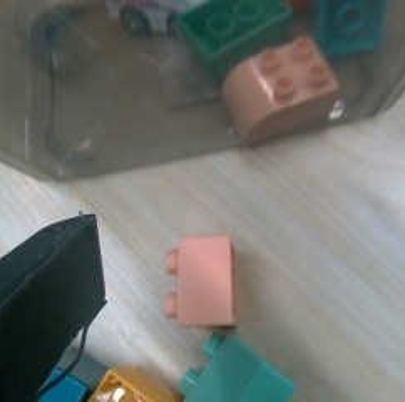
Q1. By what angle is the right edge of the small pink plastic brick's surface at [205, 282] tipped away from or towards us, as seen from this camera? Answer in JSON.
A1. {"direction": "towards", "degrees": 10}

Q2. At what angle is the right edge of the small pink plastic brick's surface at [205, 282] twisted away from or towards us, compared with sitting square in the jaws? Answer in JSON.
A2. {"direction": "towards", "degrees": 4}

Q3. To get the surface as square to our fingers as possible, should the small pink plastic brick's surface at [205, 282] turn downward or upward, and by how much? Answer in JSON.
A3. {"turn": "down", "degrees": 37}

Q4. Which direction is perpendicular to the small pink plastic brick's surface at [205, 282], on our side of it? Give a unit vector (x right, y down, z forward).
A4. [-0.17, -0.33, -0.93]

